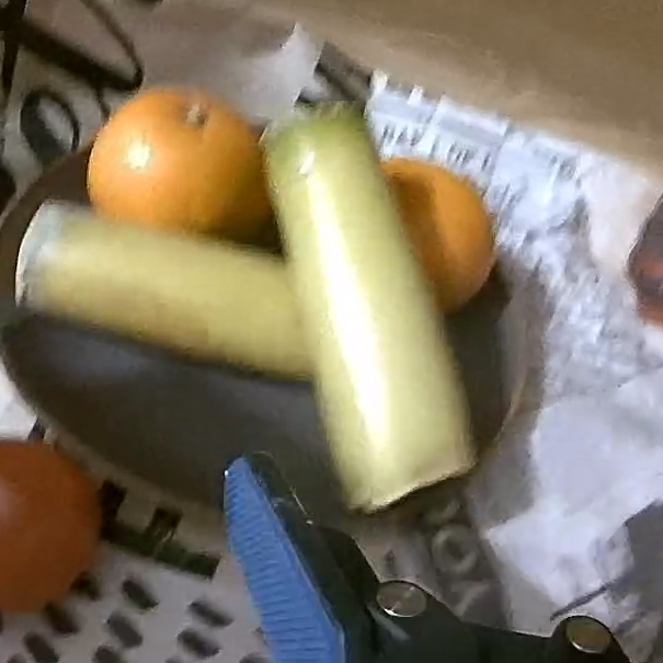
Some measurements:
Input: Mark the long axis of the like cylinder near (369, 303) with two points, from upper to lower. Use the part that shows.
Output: (309, 108) and (410, 501)
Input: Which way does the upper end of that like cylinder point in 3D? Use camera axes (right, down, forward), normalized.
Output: (-0.23, -0.94, 0.24)
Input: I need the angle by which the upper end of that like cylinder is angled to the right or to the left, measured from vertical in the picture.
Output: To the left by 14 degrees
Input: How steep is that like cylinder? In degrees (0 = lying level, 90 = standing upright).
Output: 23 degrees
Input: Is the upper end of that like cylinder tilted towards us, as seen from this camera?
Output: No
